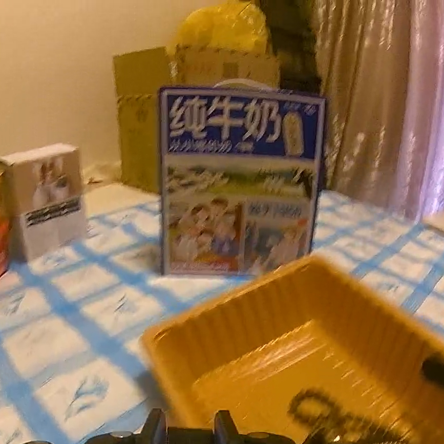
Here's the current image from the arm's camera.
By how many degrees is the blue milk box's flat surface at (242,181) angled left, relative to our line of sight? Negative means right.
-5
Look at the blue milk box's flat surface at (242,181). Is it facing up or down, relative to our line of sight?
Down.
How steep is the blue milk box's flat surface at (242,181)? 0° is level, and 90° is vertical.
88 degrees.
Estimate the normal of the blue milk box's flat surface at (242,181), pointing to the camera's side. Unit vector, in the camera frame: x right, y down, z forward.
x=0.04, y=0.31, z=-0.95
